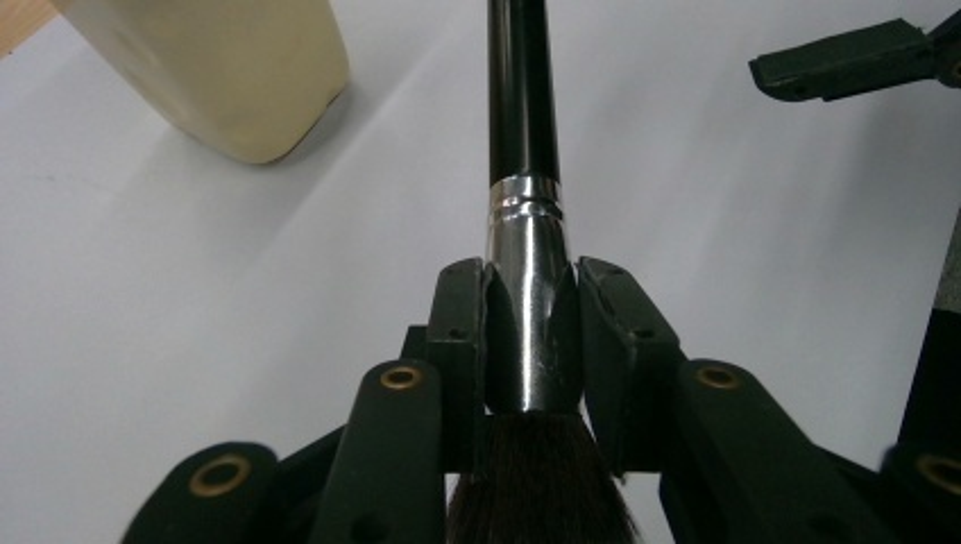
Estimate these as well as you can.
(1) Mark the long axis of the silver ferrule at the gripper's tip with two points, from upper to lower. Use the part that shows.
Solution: column 525, row 176 and column 536, row 411
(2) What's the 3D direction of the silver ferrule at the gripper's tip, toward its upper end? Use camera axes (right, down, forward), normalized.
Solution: (-0.02, -0.98, 0.20)
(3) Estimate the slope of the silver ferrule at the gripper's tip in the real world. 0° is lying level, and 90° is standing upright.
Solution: 11°
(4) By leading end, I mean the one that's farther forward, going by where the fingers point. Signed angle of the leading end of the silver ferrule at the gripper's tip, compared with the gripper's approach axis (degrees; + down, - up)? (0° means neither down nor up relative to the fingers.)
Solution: -61
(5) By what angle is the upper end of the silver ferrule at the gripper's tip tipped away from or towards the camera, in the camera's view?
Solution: 10° away
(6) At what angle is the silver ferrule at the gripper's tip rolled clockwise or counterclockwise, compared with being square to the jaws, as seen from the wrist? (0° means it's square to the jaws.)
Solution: 2° counterclockwise
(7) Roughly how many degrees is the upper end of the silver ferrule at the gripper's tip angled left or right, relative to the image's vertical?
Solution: 3° left
